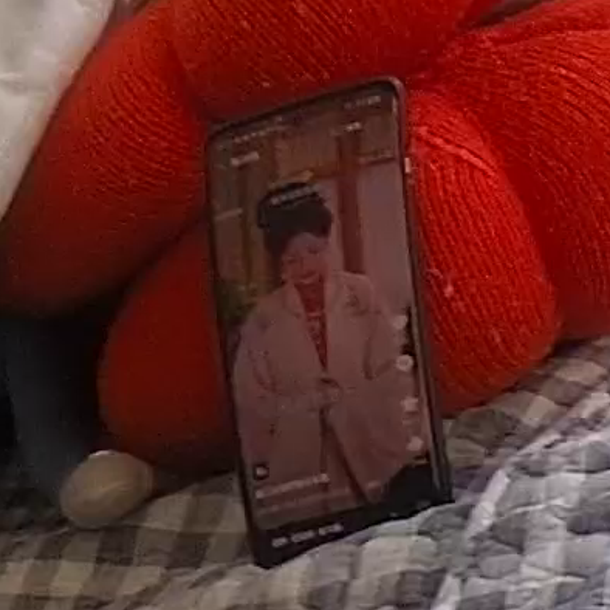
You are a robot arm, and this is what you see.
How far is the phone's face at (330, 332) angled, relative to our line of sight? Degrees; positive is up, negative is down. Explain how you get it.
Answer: Normal (right, down, forward): x=-0.36, y=-0.10, z=-0.93
Result: 5
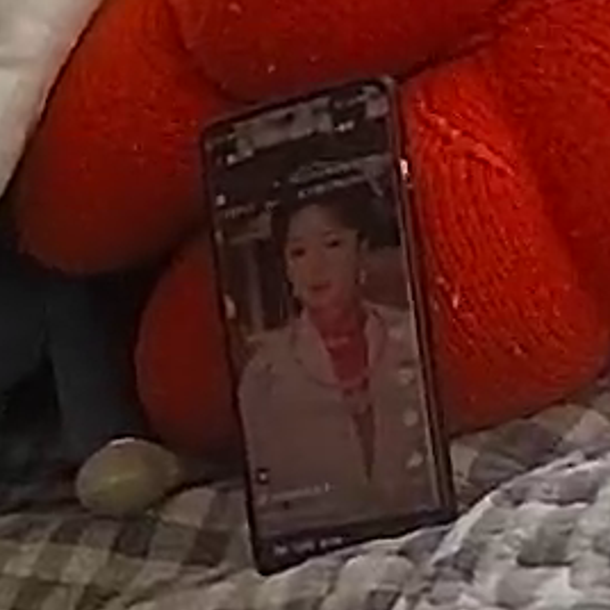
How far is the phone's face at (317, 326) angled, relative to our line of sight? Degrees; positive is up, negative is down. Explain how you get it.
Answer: Normal (right, down, forward): x=-0.53, y=-0.05, z=-0.85
Result: 3
